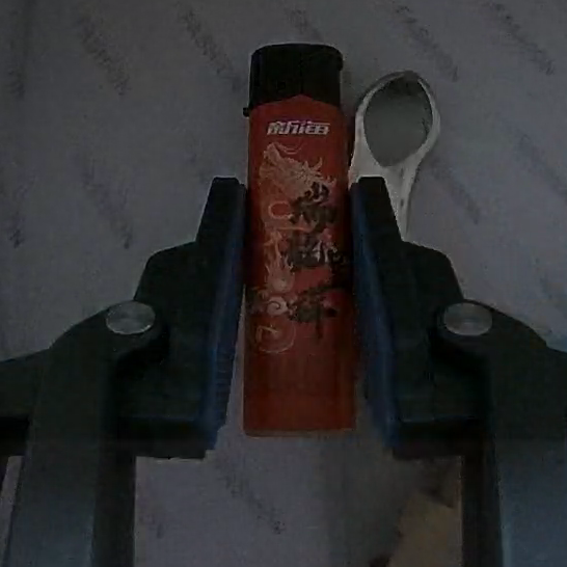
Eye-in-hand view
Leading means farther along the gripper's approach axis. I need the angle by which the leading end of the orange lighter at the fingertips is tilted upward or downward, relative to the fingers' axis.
up by 43 deg
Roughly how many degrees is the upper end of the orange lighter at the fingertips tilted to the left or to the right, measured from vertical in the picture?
left by 2 deg
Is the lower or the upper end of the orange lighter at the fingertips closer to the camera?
lower
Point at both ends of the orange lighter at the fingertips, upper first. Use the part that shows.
(x=294, y=43) and (x=305, y=436)
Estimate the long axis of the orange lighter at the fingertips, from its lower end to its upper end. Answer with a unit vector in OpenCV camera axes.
x=-0.02, y=-0.99, z=0.16
